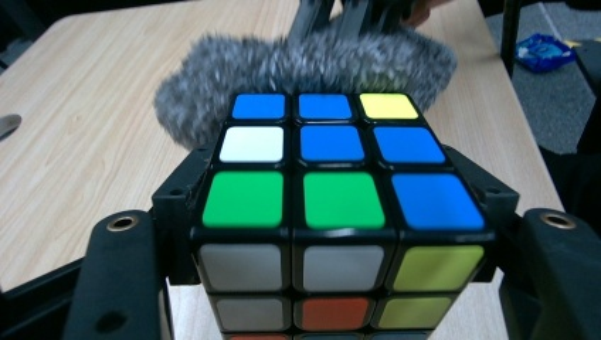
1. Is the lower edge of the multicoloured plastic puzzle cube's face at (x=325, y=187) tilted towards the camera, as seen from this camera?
yes
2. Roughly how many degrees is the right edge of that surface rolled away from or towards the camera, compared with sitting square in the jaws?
away by 1 degree
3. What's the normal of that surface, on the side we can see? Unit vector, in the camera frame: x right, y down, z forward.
x=0.01, y=-0.73, z=-0.68
